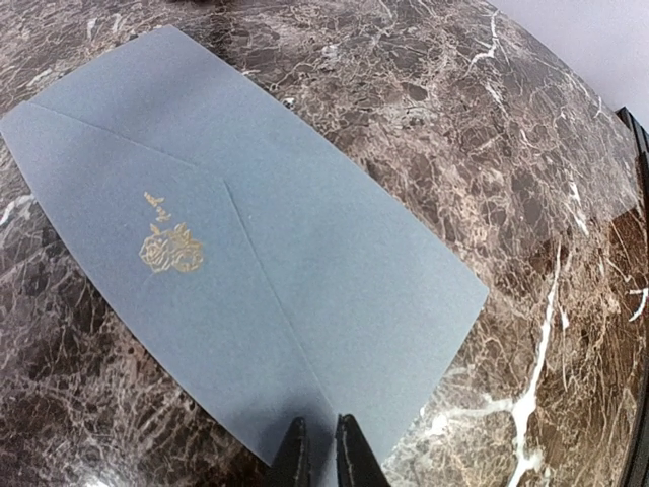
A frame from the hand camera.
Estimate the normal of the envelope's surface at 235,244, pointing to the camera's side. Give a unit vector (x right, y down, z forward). [0.27, -0.39, -0.88]
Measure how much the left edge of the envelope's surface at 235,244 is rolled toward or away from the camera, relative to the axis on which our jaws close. Toward the camera by 15°
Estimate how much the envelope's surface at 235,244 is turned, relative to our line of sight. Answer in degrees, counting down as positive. -23
